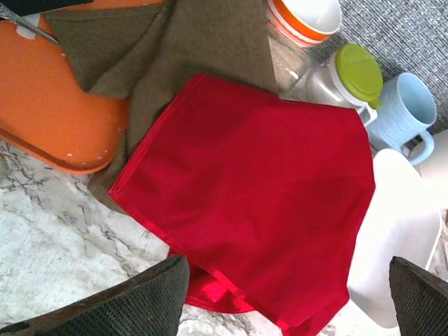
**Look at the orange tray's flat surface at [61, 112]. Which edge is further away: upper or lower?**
the upper edge

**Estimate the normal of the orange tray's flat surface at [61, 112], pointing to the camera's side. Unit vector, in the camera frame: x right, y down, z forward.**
[0.35, -0.30, -0.89]

